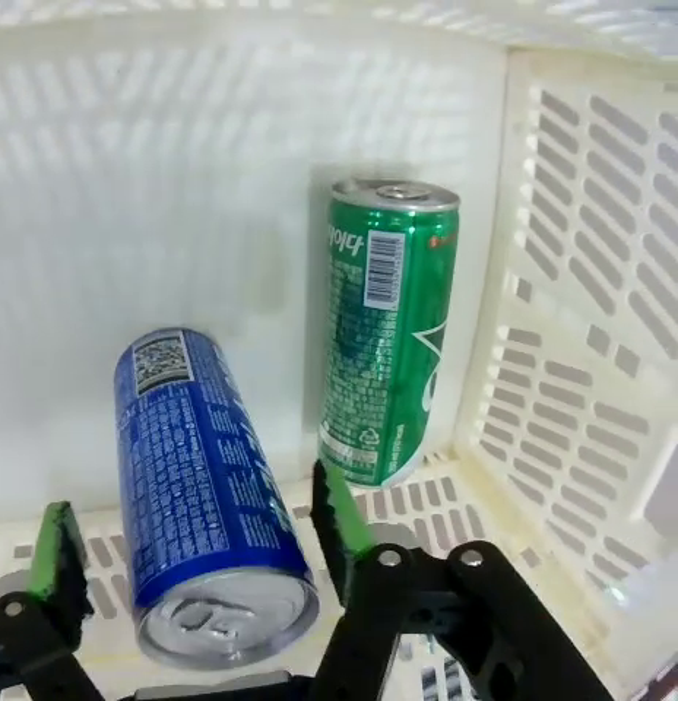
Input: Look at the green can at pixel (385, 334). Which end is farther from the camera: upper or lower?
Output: The lower end.
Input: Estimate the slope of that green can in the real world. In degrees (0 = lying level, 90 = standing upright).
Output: 1 degree.
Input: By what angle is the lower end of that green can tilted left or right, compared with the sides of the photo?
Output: 7 degrees left.
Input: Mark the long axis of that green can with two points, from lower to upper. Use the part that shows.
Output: (362, 487) and (399, 180)
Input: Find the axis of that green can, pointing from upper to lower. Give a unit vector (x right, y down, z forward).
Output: (-0.07, 0.89, 0.46)
